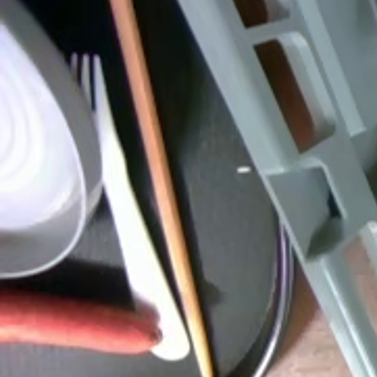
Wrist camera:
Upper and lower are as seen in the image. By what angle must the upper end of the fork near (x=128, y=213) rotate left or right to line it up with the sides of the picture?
Turn it right by 17 deg.
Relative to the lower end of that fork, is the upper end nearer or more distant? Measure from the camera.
Nearer.
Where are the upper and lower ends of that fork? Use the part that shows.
(x=81, y=54) and (x=172, y=360)
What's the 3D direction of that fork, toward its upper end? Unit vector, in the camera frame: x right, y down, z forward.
(-0.18, -0.92, -0.35)
